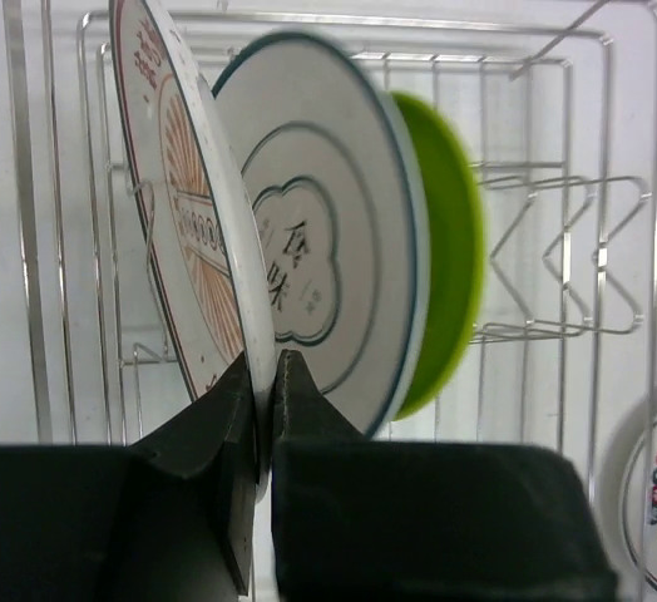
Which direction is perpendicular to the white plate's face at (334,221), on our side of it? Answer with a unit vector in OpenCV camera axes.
[-0.68, 0.10, -0.73]
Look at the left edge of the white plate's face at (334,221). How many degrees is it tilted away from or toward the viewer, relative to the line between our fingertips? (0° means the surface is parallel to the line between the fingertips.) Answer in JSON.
{"direction": "away", "degrees": 47}
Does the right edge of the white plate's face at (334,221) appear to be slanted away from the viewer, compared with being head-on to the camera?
No.
